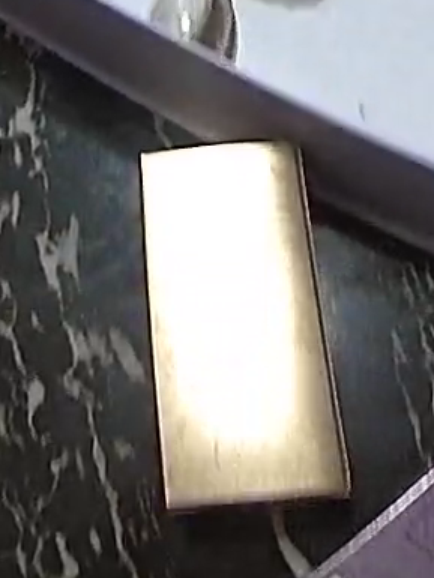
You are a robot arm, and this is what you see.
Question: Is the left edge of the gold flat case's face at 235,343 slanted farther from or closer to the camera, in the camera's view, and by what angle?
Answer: 3° farther

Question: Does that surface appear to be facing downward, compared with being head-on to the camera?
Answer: No

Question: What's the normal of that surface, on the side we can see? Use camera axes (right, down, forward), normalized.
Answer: [-0.07, -0.25, -0.97]

